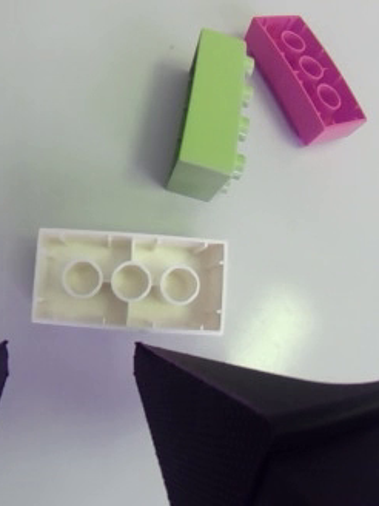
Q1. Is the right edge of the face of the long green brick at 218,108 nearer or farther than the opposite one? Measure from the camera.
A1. farther

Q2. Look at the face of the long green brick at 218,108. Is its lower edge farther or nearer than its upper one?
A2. nearer

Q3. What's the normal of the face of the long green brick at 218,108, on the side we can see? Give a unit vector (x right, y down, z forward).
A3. x=0.21, y=-0.15, z=-0.97

